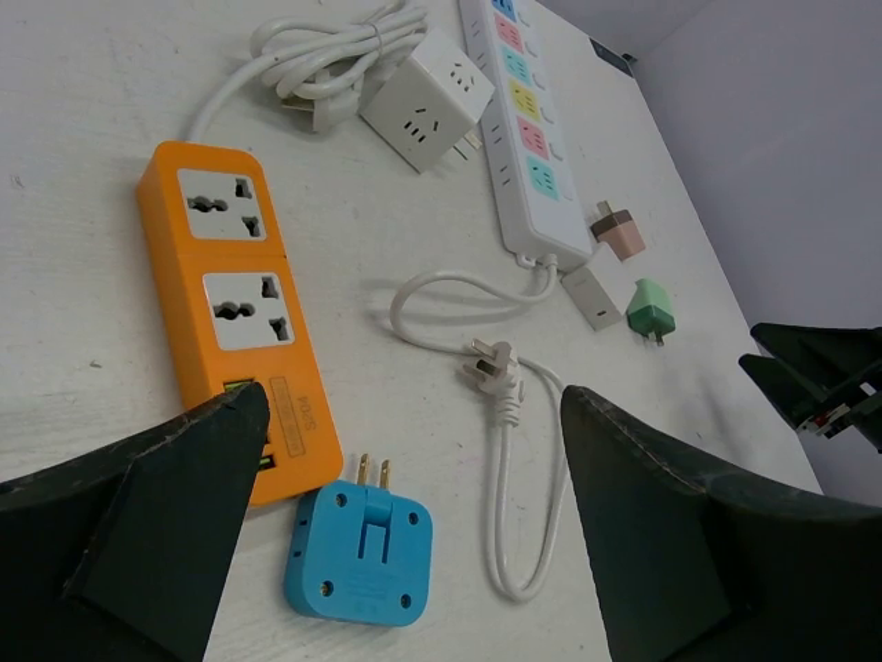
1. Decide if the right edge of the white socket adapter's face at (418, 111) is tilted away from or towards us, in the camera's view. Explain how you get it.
Normal (right, down, forward): (-0.27, 0.75, -0.61)
Result: towards
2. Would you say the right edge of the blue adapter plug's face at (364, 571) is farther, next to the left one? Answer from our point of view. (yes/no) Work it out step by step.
Normal (right, down, forward): (0.63, -0.38, -0.67)
Result: yes
